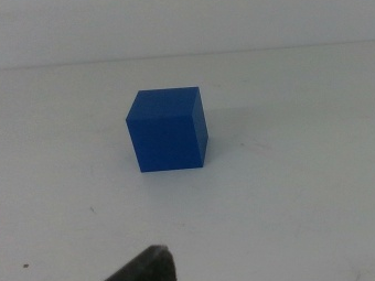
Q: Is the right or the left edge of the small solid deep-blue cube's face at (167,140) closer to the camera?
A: The right edge.
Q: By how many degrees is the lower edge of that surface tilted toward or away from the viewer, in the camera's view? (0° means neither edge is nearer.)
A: 34 degrees away from the viewer.
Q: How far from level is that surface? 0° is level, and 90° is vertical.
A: 88 degrees.
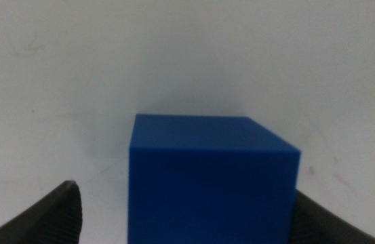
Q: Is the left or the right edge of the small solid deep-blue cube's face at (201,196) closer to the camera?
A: The left edge.
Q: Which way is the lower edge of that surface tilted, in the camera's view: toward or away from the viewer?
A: Away from the viewer.
